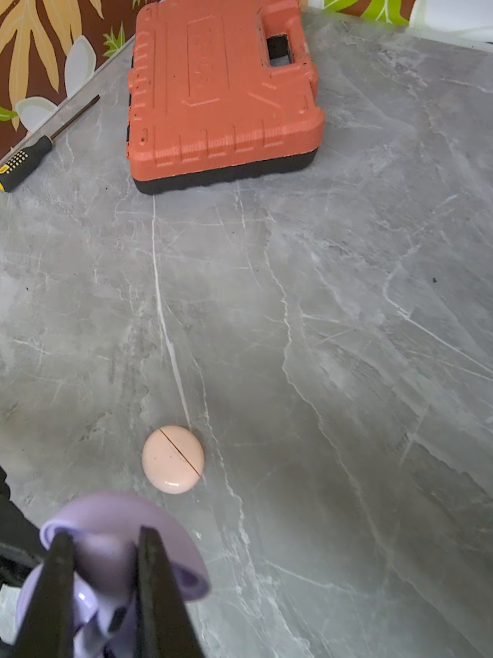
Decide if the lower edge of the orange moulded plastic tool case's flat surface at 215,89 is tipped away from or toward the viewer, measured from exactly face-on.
toward
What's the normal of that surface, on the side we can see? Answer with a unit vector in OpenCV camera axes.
x=0.05, y=-0.43, z=-0.90
